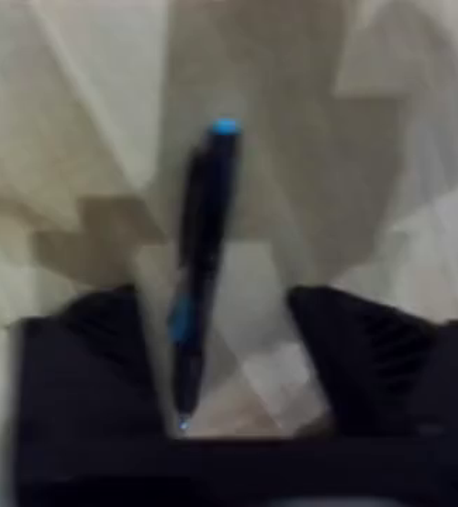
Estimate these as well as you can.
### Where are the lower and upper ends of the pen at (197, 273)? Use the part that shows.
(177, 429) and (217, 118)

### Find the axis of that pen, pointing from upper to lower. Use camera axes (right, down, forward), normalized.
[-0.13, 0.85, 0.51]

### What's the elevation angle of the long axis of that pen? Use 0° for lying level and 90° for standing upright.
2°

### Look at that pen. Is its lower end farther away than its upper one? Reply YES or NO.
YES

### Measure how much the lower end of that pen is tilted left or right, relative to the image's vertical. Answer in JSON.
{"direction": "left", "degrees": 7}

